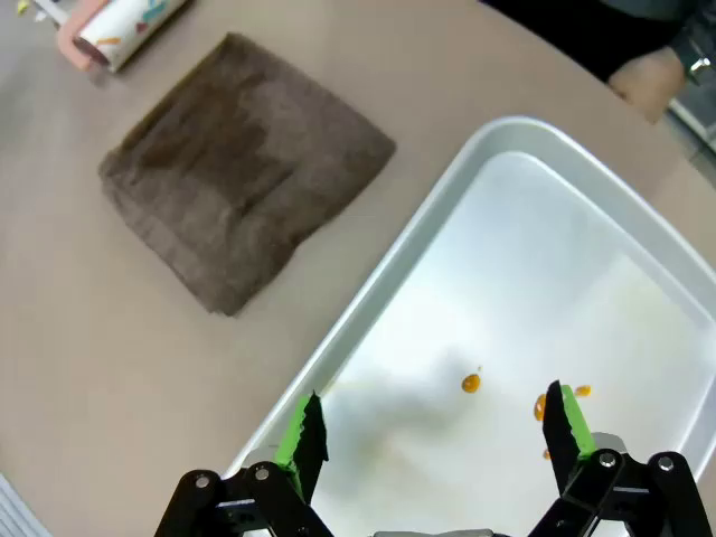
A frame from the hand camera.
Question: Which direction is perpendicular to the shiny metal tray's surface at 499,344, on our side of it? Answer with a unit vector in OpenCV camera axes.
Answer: (-0.01, -0.18, -0.98)

